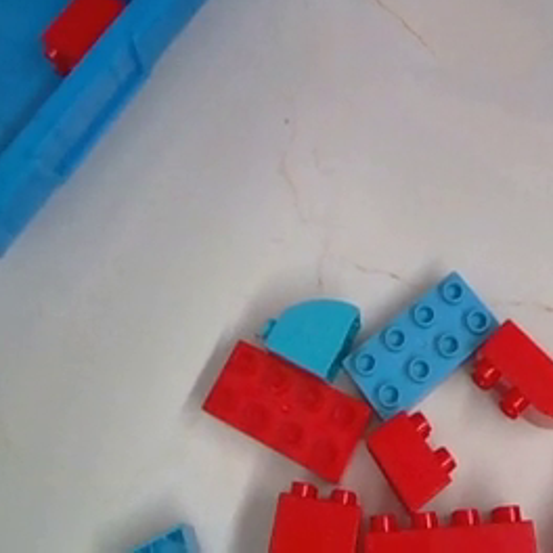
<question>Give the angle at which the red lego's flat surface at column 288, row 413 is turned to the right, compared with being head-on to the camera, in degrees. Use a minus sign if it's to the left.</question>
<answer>-5</answer>
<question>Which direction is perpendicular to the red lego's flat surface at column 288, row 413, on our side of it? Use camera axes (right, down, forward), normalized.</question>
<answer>[-0.11, -0.27, -0.96]</answer>
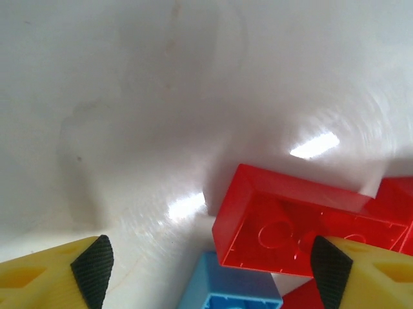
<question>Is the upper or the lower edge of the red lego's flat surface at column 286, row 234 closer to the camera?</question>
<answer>upper</answer>
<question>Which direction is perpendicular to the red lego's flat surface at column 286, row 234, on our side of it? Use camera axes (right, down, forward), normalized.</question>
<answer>[0.13, 0.37, -0.92]</answer>
